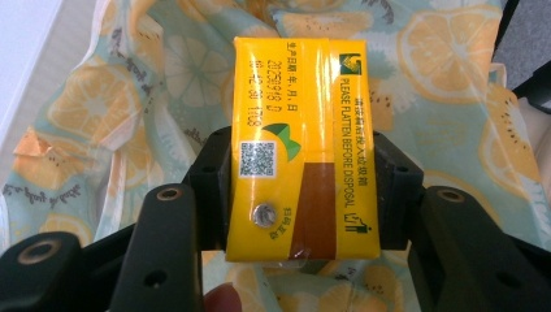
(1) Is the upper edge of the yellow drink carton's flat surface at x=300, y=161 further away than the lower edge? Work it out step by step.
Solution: Normal (right, down, forward): [0.02, -0.22, -0.97]
Result: yes
